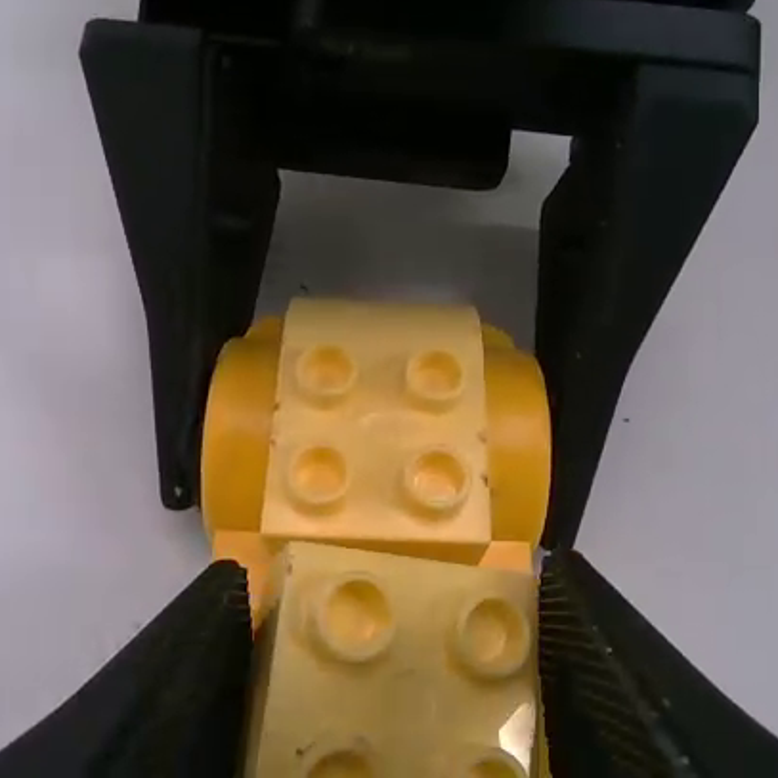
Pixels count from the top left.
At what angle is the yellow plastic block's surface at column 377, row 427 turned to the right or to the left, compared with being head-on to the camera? Right by 3 deg.
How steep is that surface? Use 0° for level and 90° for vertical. 0 deg.
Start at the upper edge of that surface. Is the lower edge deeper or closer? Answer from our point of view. Closer.
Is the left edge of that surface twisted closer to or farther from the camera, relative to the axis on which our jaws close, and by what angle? Closer by 4 deg.
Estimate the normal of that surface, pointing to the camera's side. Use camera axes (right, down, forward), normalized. [0.07, -0.48, -0.88]
